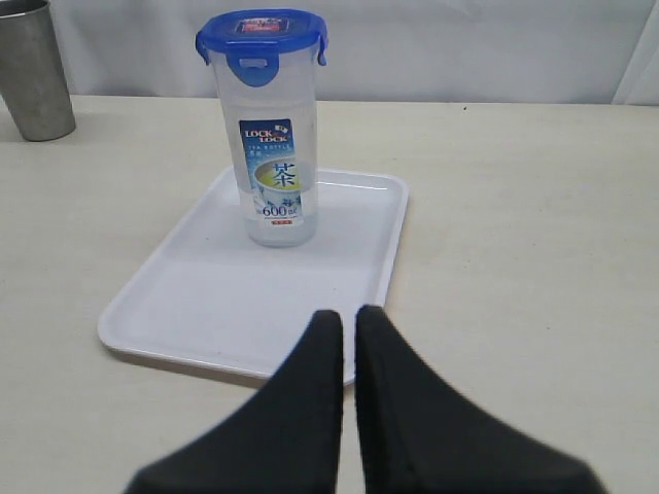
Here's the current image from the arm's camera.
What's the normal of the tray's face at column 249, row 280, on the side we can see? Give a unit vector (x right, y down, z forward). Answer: x=0.00, y=-0.78, z=-0.62
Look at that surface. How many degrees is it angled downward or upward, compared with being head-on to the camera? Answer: up by 48 degrees
